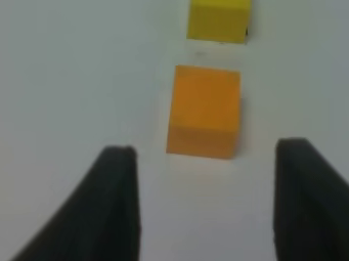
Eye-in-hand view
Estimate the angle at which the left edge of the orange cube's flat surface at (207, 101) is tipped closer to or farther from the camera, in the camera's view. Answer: Closer by 6°
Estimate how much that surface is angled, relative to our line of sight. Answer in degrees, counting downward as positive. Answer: -23
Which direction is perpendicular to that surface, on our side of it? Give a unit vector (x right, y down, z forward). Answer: x=0.05, y=-0.35, z=-0.94
